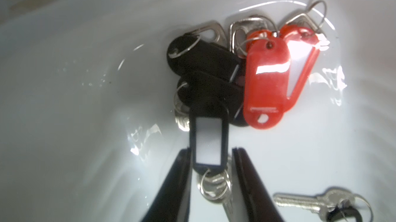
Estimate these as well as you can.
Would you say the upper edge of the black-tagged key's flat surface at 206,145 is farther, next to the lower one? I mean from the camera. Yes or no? No.
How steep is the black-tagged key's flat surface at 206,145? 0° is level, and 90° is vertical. 5°.
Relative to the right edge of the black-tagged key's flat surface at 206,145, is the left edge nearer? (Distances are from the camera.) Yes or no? No.
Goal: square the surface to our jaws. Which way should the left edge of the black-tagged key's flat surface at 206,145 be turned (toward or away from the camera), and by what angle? Turn it toward the camera by 5°.
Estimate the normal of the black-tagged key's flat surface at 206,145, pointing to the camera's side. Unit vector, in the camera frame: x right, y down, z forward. x=-0.17, y=0.43, z=-0.88
